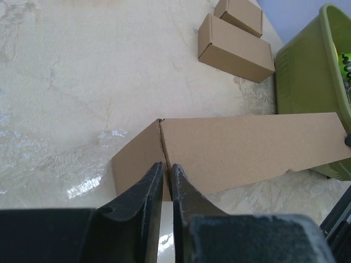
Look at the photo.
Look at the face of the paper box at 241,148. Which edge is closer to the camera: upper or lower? the lower edge
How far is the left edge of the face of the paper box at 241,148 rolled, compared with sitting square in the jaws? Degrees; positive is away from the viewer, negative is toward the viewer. -23
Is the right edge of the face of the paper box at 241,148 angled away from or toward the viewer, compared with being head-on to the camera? away from the viewer
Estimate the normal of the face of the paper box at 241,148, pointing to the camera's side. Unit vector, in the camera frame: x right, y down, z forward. (0.39, -0.37, -0.84)
